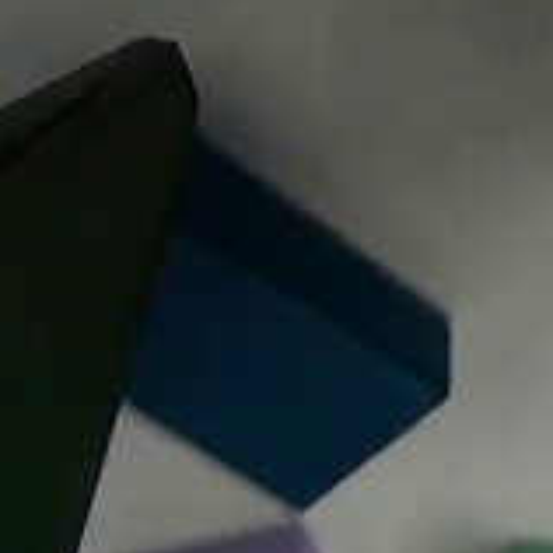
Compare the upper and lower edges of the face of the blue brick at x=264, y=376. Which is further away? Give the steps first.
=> Normal (right, down, forward): x=-0.10, y=0.63, z=-0.77
Result: lower
